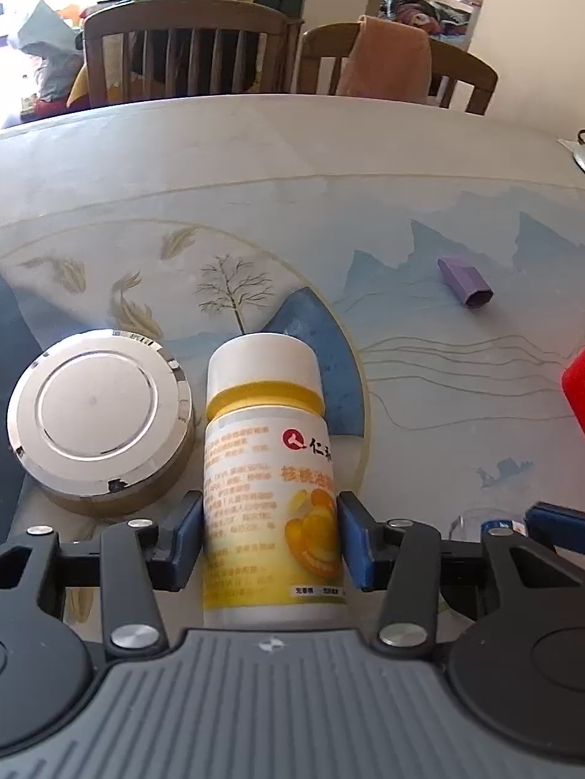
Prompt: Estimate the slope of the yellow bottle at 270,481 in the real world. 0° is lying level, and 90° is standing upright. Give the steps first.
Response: Ends: upper 265,333; lower 275,629
Axis, lower to upper (right, down, forward): x=-0.06, y=-0.80, z=0.60
Up: x=0.15, y=-0.55, z=-0.82
Result: 4°

